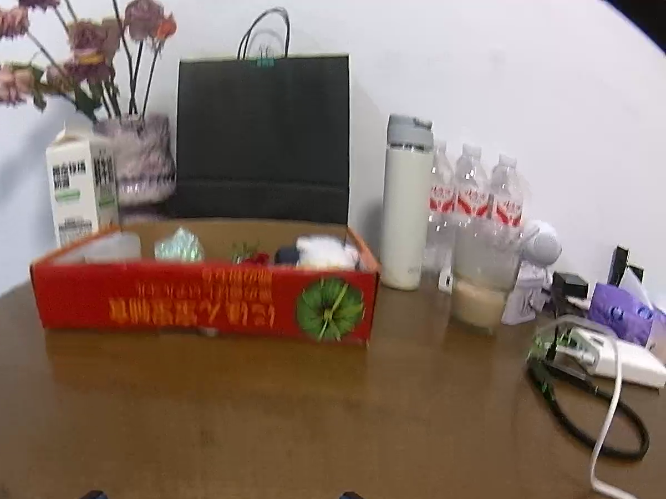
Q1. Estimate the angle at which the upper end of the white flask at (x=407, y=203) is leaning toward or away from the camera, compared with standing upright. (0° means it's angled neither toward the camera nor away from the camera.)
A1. 1 degree away from the camera

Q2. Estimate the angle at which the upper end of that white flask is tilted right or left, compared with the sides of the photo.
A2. 4 degrees right

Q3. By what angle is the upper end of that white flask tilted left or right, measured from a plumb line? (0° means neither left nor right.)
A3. 0 degrees

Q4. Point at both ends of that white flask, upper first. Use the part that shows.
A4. (x=411, y=116) and (x=397, y=290)

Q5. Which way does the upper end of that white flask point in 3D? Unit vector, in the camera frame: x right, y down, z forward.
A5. (0.08, -0.98, -0.18)

